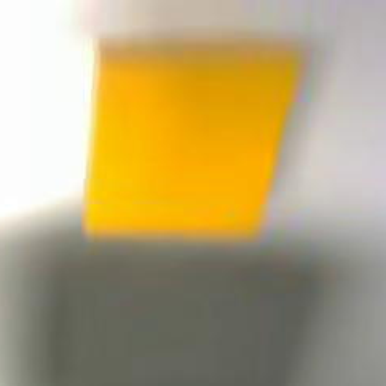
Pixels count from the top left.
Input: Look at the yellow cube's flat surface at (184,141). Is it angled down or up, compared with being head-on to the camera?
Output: down
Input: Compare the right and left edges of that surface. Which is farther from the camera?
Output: right
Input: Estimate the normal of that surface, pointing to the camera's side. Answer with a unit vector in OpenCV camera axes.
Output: x=0.19, y=0.26, z=-0.95
